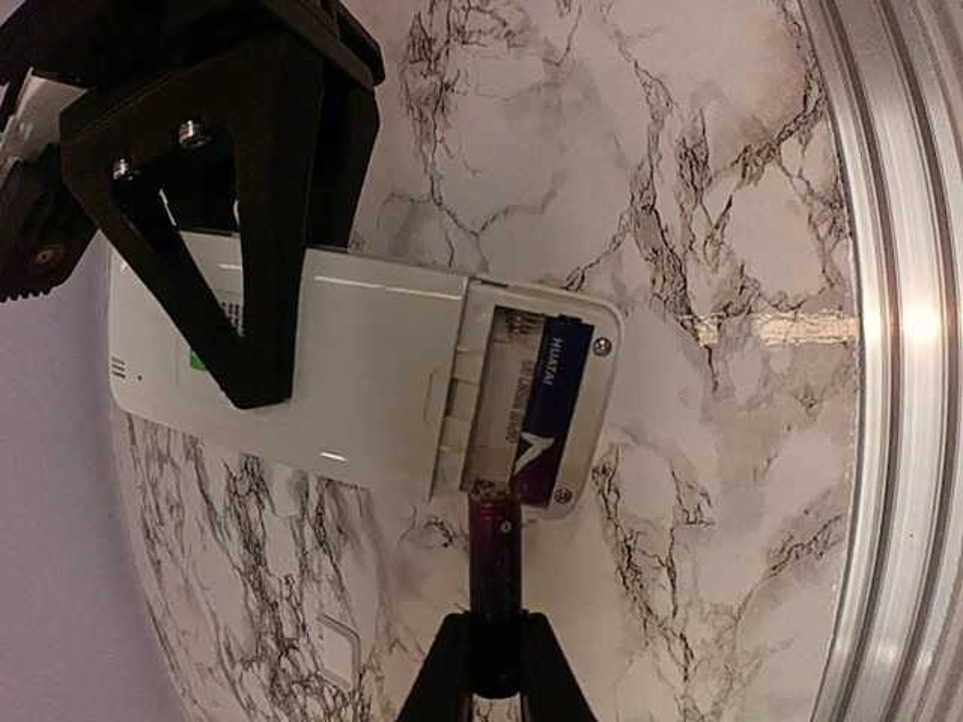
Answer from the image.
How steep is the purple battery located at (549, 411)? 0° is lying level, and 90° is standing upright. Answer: 4°
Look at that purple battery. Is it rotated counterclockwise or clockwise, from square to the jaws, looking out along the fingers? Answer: CW
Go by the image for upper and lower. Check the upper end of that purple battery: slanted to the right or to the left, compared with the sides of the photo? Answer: right
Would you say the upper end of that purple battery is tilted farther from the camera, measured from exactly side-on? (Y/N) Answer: N
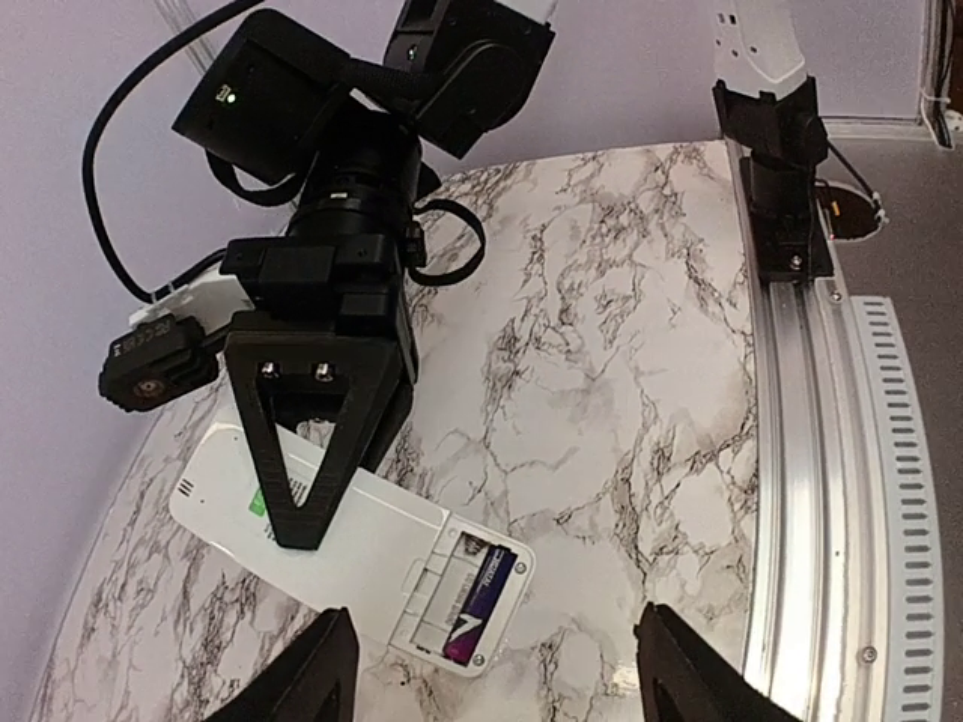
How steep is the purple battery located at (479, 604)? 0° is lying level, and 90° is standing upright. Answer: 5°
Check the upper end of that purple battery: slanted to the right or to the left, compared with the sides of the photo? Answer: right
